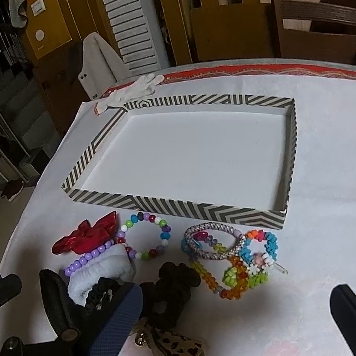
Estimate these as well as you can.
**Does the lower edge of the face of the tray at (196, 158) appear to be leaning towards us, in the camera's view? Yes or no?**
Yes

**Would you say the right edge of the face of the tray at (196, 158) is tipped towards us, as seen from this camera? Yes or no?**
Yes

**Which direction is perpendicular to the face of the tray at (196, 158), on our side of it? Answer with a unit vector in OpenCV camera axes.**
x=-0.28, y=-0.65, z=-0.70

